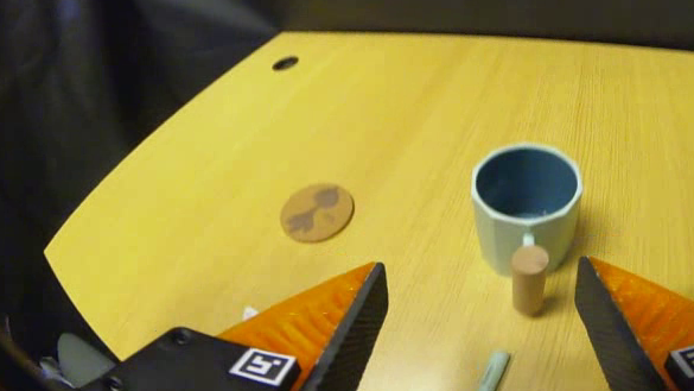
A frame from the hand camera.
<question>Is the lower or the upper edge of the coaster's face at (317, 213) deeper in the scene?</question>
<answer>The upper edge</answer>
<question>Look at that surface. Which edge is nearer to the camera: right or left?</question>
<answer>The right edge</answer>
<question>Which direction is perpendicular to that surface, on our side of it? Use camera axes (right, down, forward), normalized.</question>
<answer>[-0.30, -0.61, -0.73]</answer>
